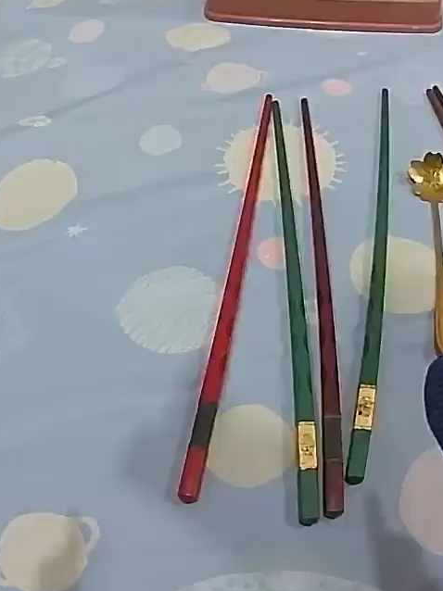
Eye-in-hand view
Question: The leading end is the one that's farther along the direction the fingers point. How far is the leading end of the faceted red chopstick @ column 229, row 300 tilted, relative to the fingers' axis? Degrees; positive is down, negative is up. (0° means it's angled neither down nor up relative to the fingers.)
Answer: -31

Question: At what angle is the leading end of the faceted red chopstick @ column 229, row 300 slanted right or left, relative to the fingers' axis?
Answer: 14 degrees right.

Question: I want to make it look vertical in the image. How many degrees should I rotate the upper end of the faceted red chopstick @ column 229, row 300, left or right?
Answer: Turn it 12 degrees left.

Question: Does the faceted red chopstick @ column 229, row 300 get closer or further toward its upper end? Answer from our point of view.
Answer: Further.

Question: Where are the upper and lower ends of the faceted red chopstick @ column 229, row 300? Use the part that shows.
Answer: column 268, row 96 and column 185, row 502

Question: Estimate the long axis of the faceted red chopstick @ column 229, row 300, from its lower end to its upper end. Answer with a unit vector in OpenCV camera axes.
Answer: [0.17, -0.82, 0.55]

